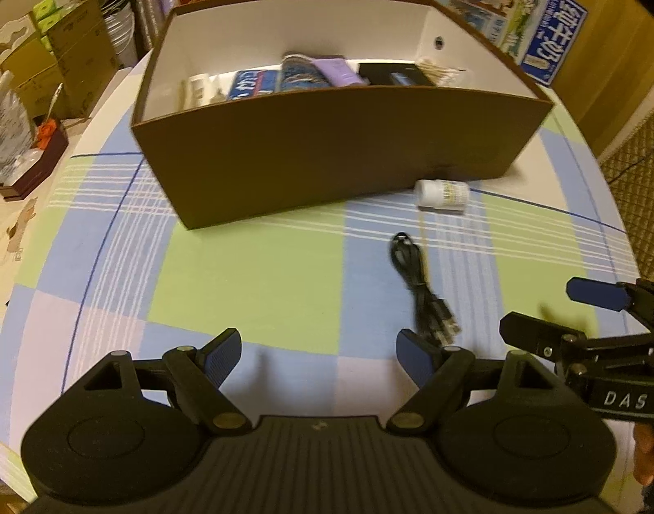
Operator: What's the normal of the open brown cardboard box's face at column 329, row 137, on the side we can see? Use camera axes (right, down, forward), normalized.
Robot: [0.27, 0.89, -0.38]
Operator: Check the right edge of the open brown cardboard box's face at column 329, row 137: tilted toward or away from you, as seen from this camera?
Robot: away from me
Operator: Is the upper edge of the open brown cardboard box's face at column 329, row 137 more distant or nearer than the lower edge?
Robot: nearer
